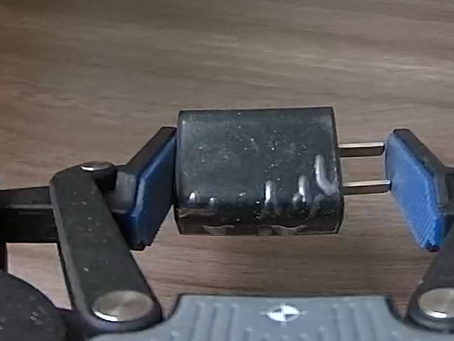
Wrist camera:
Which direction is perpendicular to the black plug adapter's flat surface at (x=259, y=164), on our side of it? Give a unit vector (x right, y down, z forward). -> [-0.05, -0.40, -0.91]
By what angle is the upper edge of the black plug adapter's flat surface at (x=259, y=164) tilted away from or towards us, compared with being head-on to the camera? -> 24° away.
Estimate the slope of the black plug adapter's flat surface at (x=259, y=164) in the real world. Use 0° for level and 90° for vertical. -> 12°.
